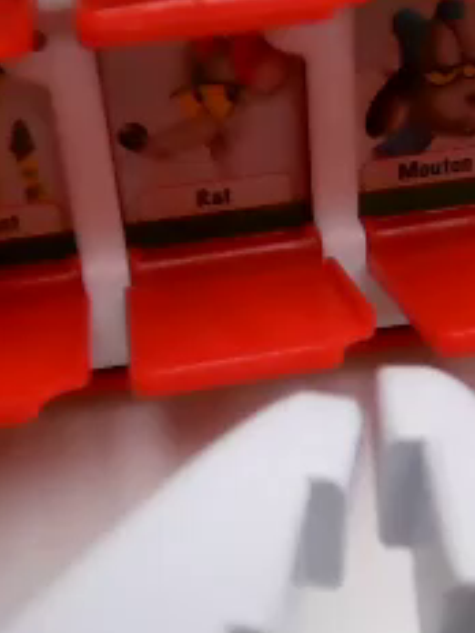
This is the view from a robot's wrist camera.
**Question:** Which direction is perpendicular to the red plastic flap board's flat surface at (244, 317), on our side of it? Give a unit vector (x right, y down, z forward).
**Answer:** x=-0.08, y=-0.86, z=-0.51

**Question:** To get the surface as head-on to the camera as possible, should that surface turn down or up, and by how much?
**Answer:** turn it down by 59 degrees

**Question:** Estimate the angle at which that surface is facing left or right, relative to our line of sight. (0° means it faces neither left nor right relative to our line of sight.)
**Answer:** left by 8 degrees

